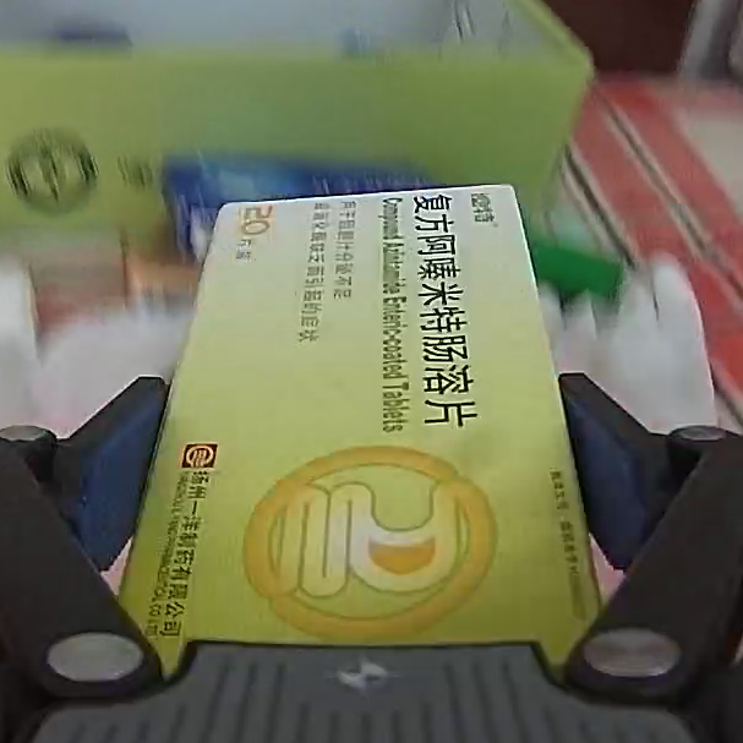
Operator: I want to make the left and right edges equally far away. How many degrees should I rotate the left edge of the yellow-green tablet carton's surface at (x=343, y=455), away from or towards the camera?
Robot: turn it 5 degrees towards the camera
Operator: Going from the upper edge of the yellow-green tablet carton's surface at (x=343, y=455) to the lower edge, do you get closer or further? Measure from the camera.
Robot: closer
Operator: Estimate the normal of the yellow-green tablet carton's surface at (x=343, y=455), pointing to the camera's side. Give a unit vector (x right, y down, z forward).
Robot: x=-0.05, y=-0.71, z=-0.70
